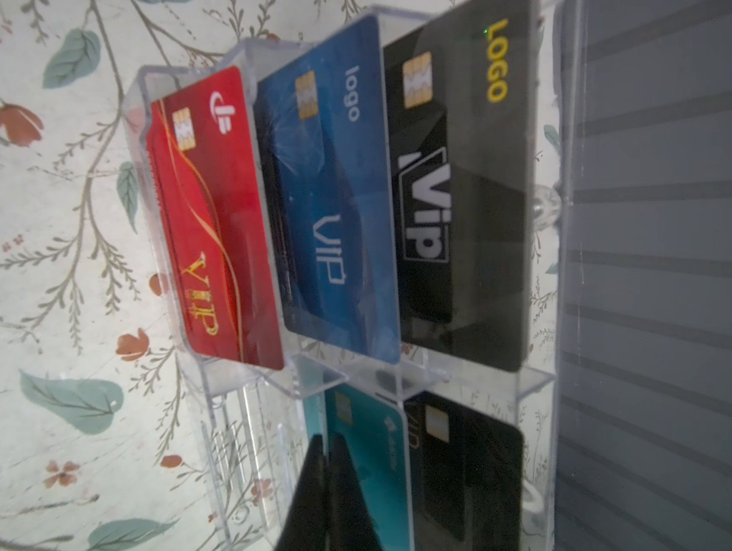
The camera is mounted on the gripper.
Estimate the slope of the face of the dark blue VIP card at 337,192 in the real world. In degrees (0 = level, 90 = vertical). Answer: 72 degrees.
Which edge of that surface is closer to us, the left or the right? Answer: The right edge.
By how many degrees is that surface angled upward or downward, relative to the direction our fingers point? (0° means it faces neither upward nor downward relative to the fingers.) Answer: 7 degrees upward.
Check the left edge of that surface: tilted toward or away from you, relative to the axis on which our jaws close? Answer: Away from me.
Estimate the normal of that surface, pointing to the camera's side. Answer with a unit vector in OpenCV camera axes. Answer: x=-0.55, y=0.25, z=-0.79
